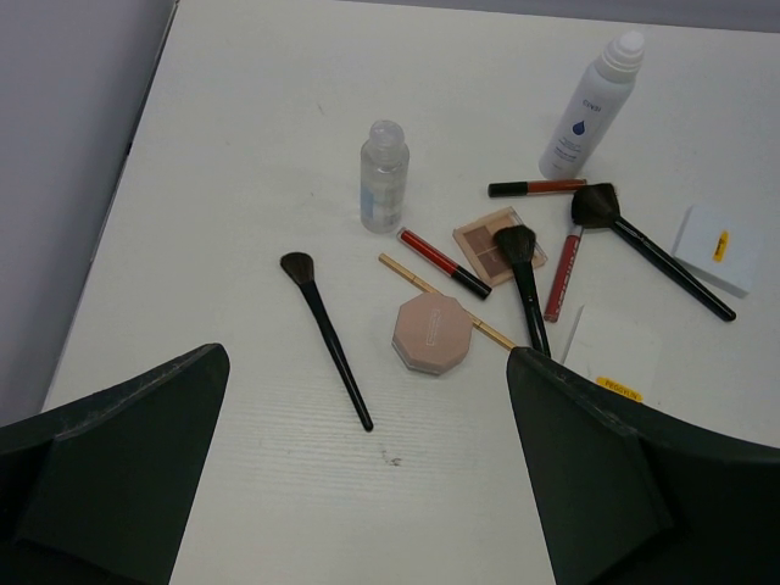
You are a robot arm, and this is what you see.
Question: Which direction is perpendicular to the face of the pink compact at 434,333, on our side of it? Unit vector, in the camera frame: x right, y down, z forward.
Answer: (0.04, -0.39, -0.92)

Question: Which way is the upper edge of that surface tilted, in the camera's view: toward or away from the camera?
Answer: away

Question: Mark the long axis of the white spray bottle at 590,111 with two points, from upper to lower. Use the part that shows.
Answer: 636,31 and 550,179

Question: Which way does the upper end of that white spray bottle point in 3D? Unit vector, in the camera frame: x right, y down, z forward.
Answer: (0.09, -0.45, -0.89)

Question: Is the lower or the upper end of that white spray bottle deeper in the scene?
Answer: lower

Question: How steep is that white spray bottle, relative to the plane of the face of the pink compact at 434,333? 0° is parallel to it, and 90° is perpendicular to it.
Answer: 85°

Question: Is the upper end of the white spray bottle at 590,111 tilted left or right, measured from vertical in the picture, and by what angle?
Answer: 30° right

